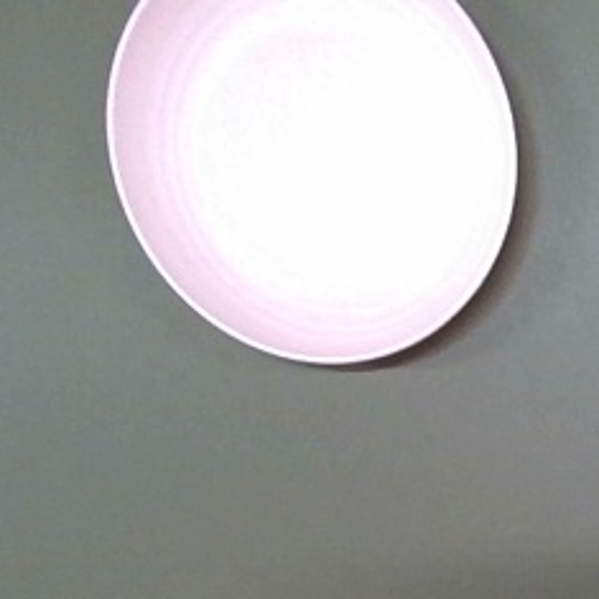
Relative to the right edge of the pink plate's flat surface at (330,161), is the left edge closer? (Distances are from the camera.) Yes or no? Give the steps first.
Normal (right, down, forward): x=-0.40, y=-0.06, z=-0.91
Result: no
